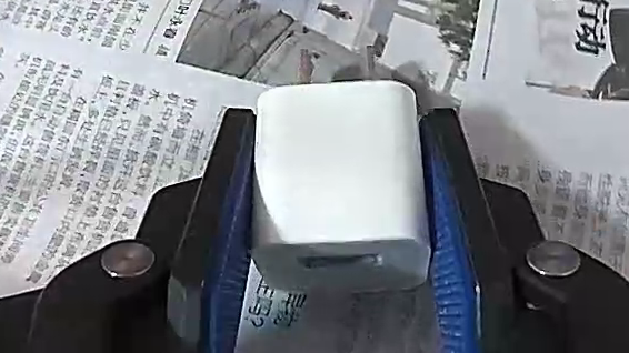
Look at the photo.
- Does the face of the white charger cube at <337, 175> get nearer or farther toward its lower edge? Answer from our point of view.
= nearer
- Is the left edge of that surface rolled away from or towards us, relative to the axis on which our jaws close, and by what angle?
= away by 6°
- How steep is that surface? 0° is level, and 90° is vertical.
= 1°
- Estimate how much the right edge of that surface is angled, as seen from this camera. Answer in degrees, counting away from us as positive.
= -6
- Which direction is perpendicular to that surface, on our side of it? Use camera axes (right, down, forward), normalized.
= [-0.13, -0.34, -0.93]
